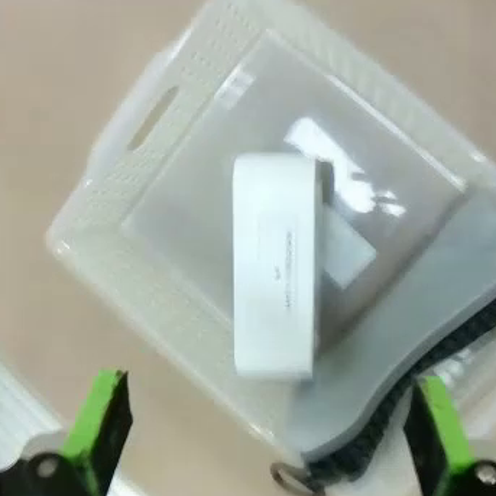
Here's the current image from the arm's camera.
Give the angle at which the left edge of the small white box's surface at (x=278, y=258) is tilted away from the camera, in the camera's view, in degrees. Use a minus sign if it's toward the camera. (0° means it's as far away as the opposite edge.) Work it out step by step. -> Normal (right, down, forward): [-0.14, 0.15, -0.98]
Result: 5
